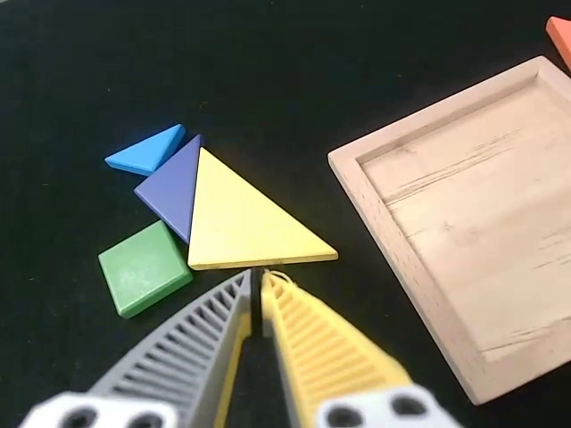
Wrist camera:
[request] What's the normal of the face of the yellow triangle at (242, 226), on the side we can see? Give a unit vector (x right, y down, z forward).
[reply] (-0.18, -0.45, -0.88)
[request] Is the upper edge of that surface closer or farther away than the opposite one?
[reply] Farther away.
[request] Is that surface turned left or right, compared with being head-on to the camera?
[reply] Left.
